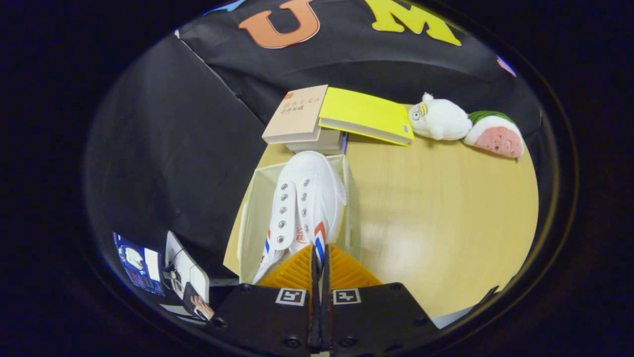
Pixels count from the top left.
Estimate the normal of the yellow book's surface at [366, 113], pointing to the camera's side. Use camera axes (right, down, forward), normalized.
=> x=0.03, y=-0.36, z=-0.93
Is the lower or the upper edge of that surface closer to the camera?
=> The lower edge
